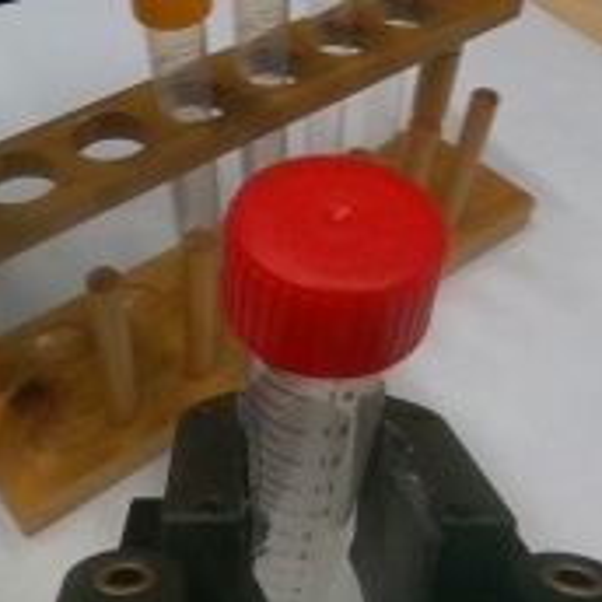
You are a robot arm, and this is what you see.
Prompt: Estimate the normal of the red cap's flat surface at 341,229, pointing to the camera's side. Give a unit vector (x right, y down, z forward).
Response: [0.07, -0.66, -0.75]

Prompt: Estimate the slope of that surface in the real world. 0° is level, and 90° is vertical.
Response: 4 degrees

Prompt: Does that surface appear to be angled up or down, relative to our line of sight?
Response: Up

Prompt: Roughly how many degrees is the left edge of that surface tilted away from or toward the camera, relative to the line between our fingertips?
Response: 1 degree away

